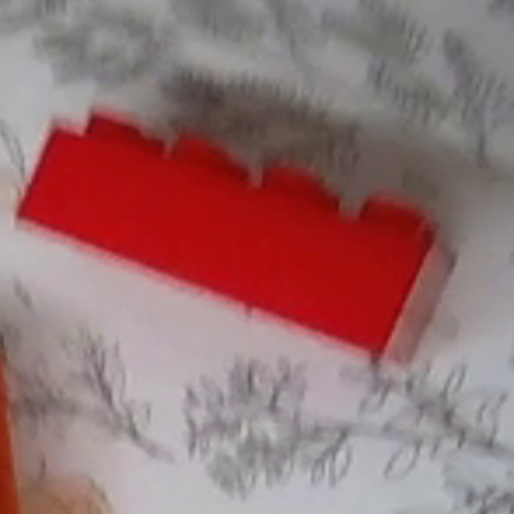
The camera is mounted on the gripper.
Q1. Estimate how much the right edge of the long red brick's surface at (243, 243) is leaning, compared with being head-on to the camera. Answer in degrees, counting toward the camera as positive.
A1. 14

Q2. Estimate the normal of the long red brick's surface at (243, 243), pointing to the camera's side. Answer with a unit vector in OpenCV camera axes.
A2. x=-0.22, y=-0.10, z=-0.97

